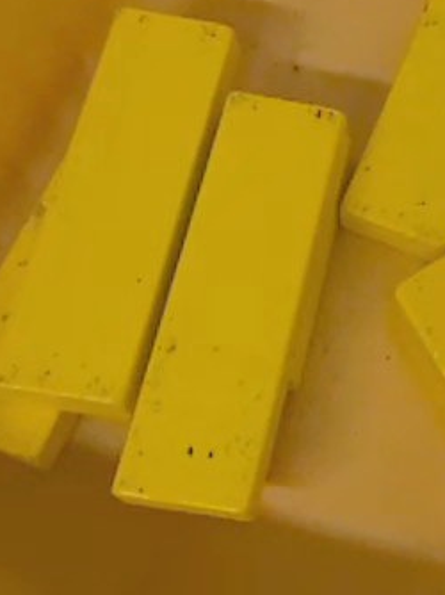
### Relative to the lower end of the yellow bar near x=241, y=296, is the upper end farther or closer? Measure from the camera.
farther

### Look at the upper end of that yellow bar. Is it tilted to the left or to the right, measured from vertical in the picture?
right

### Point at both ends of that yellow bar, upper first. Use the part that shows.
x=297, y=101 and x=180, y=510

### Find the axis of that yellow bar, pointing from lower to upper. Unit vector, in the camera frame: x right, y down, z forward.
[0.25, -0.94, 0.22]

